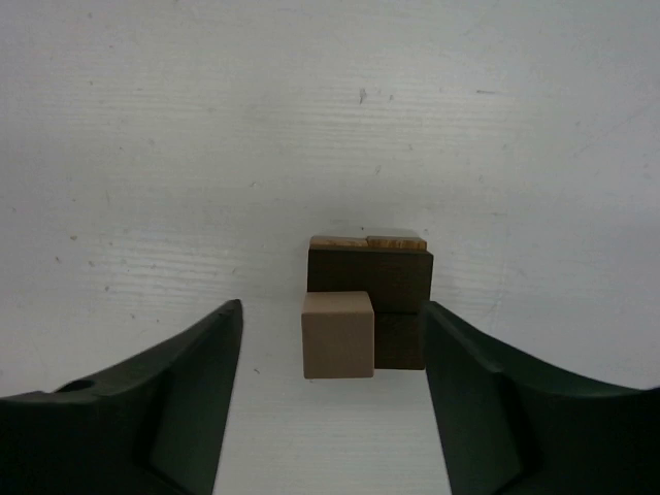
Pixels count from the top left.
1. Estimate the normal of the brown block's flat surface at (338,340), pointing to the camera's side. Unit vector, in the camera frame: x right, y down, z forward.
(-0.09, 0.16, -0.98)
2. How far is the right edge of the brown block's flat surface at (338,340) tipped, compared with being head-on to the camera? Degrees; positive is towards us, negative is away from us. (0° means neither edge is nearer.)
4
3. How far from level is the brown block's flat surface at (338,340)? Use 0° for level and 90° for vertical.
5°.
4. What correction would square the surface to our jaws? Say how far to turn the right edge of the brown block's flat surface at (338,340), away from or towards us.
Turn it away from us by 4°.
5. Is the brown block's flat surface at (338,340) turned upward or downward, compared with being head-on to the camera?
Downward.
